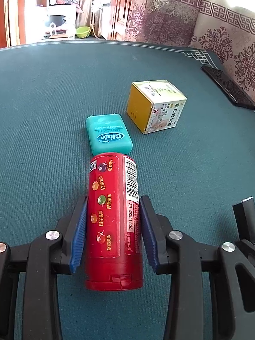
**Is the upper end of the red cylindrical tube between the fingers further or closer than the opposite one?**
further

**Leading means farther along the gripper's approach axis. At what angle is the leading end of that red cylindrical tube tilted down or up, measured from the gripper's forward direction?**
41 degrees up

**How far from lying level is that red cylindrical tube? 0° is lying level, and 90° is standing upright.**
5 degrees

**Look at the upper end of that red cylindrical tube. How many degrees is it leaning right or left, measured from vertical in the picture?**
1 degree left

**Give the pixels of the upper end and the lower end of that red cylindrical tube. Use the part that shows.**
[112, 152] and [114, 290]

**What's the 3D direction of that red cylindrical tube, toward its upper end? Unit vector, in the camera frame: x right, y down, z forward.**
x=-0.06, y=-0.87, z=0.48

